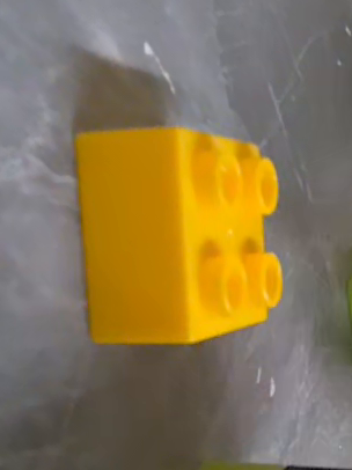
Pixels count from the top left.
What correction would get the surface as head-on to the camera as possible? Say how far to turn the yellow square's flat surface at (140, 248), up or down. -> turn it 3 deg up
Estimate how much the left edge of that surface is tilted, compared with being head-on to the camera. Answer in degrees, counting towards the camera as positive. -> -32
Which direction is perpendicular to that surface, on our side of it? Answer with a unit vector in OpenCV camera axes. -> [-0.50, 0.03, -0.87]
